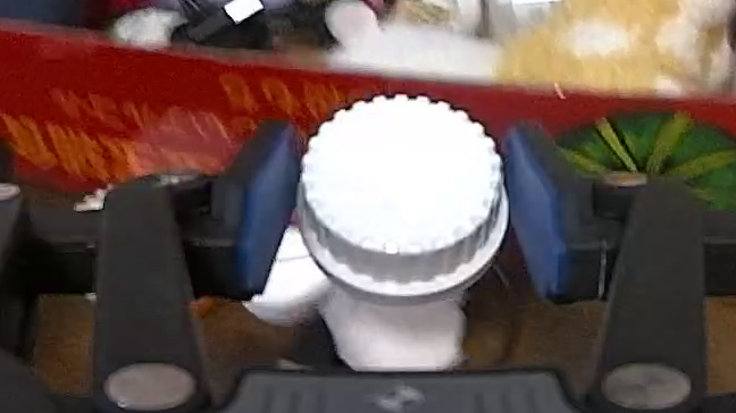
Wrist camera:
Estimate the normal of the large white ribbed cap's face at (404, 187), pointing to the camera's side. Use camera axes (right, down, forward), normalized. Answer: [-0.05, -0.55, -0.83]
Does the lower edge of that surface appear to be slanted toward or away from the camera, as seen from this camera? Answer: Toward
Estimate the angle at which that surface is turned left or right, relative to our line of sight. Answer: Left by 2 degrees
